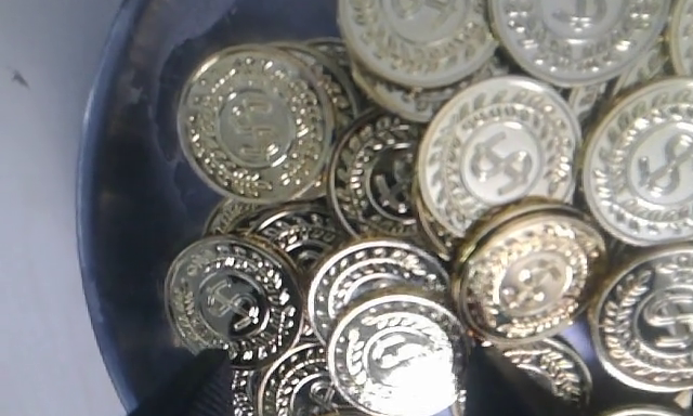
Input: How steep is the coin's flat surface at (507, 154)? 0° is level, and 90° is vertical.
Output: 11°.
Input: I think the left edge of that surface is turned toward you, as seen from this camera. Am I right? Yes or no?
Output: Yes.
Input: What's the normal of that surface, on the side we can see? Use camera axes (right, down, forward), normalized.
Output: [0.09, 0.17, -0.98]
